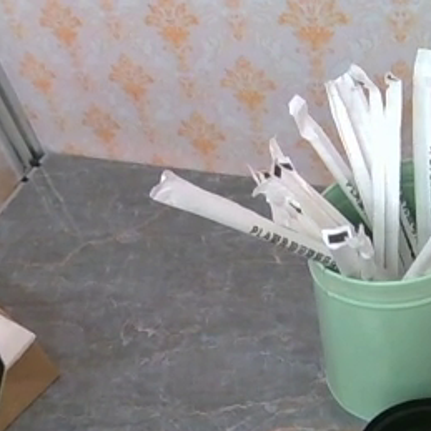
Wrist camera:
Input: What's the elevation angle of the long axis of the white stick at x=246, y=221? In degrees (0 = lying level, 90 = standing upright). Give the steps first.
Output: Ends: right x=340, y=260; left x=154, y=183
Axis, left to right (right, down, forward): [0.69, 0.28, 0.67]
Up: [-0.24, -0.73, -0.64]
Result: 53°
